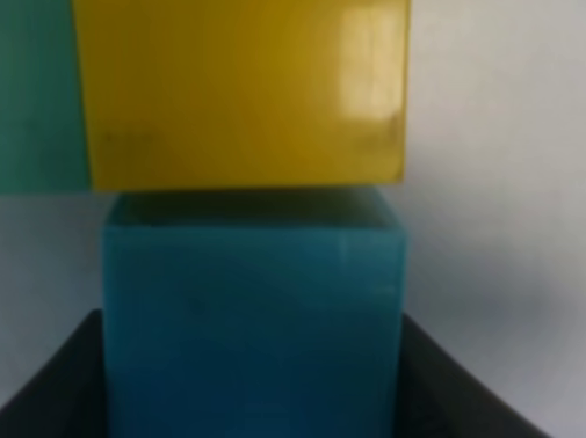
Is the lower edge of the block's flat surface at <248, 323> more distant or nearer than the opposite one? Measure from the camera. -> More distant
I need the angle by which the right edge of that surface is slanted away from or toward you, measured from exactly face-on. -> Away from me by 1°
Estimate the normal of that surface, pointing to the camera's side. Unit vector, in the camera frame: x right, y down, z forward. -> [0.08, 0.32, -0.94]
